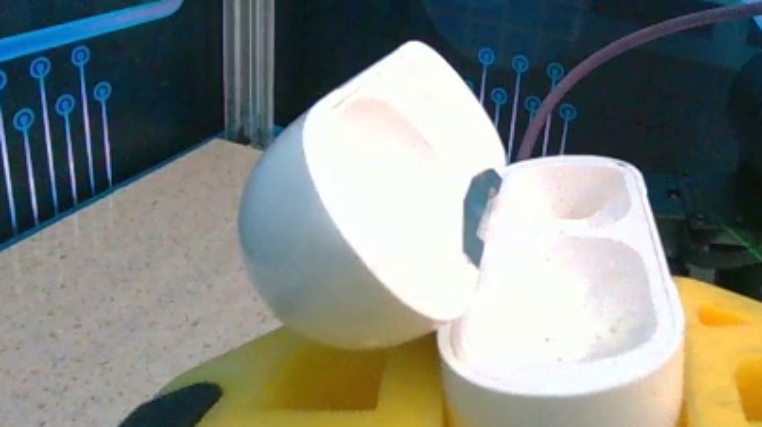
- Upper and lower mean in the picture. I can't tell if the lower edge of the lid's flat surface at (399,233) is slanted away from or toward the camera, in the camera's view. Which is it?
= toward
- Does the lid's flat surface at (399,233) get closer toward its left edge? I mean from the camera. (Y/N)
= Y
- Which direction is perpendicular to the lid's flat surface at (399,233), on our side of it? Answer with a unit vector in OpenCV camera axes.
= [0.70, -0.58, -0.42]
